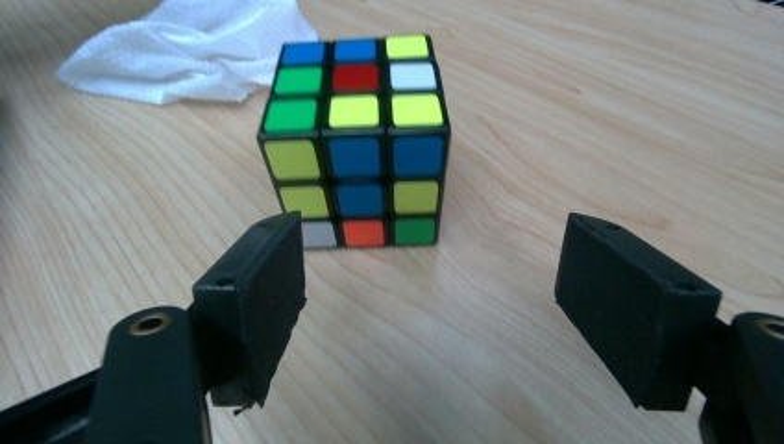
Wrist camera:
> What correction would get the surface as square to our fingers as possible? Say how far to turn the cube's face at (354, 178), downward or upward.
turn it upward by 32 degrees
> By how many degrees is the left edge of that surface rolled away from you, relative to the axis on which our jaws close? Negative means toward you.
-1
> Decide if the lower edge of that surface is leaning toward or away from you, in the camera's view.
away from me
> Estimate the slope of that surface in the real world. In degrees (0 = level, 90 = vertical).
89 degrees
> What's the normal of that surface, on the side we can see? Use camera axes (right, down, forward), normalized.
x=0.01, y=0.76, z=-0.65
